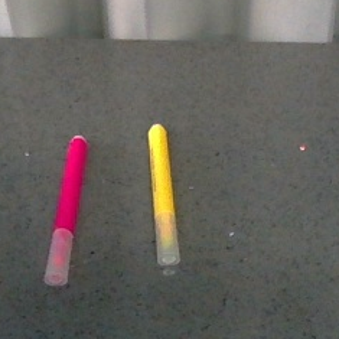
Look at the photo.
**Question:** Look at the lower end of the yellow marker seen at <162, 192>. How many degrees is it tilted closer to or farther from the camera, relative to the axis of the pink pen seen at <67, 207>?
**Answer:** closer by 1°

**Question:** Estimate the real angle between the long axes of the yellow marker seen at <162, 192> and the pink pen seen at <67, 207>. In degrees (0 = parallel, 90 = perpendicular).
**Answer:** 5°

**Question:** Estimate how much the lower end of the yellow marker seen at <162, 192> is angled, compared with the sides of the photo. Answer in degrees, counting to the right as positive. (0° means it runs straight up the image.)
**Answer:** 5

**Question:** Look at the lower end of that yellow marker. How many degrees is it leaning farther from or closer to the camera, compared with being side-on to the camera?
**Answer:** closer by 42°

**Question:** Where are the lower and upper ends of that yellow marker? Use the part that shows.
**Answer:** <168, 266> and <157, 124>

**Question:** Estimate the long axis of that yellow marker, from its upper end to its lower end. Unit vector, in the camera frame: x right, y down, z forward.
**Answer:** (0.07, 0.73, -0.68)

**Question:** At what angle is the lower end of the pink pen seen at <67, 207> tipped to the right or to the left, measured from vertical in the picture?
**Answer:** left by 10°

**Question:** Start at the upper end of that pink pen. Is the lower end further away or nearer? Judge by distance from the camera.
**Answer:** nearer

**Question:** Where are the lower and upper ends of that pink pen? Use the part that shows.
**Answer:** <53, 285> and <80, 136>

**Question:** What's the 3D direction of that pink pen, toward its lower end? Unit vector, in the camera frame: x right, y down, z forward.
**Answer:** (-0.01, 0.75, -0.66)

